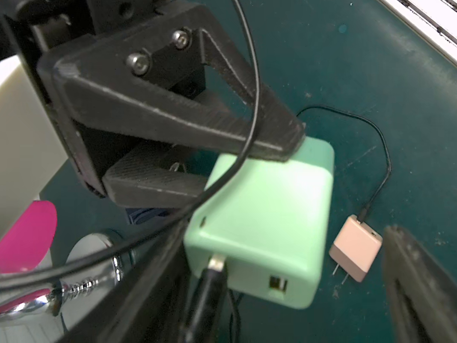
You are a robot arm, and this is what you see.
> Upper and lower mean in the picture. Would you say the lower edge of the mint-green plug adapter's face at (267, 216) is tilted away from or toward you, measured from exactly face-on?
toward
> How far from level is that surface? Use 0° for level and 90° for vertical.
45 deg
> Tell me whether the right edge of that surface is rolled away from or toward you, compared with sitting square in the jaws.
away
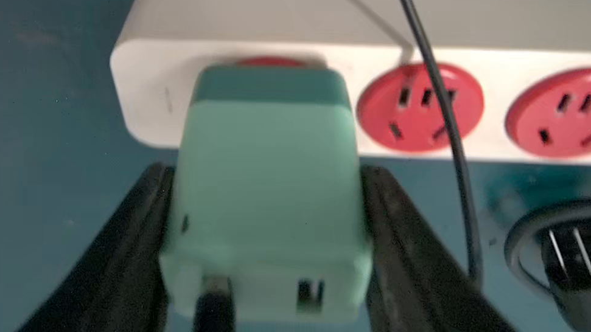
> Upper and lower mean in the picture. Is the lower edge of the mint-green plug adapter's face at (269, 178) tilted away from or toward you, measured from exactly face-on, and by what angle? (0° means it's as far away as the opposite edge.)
toward by 26 deg
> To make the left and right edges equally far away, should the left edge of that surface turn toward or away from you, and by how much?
turn it away from me by 1 deg
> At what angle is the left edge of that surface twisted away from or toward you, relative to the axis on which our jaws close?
toward by 1 deg
